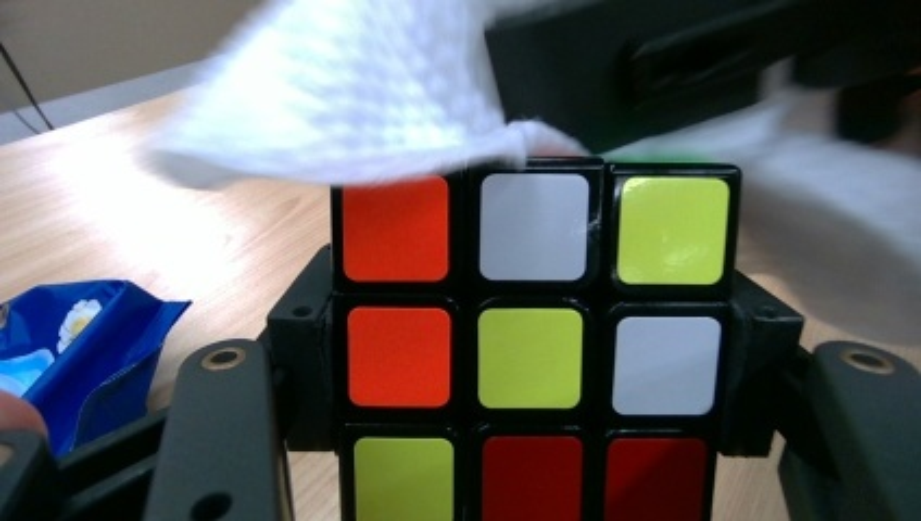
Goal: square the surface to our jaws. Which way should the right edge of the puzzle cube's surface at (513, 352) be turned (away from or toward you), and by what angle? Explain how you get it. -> Normal (right, down, forward): [-0.02, 0.13, -0.99]
Line between the fingertips: [1.00, 0.00, 0.00]
Result: turn it away from me by 1 degree
